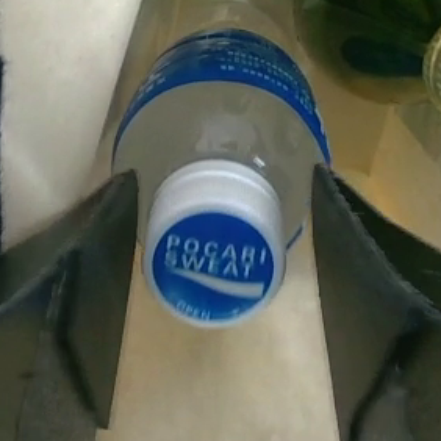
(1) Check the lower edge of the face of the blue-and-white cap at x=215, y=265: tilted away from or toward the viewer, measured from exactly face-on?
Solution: Away from the viewer.
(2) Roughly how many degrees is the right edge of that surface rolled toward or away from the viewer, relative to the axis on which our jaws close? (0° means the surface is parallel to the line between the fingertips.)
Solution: 1 degree toward the viewer.
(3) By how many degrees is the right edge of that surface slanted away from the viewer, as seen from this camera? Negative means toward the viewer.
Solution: -3
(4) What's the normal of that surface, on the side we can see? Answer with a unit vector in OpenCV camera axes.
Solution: (-0.04, 0.38, -0.92)
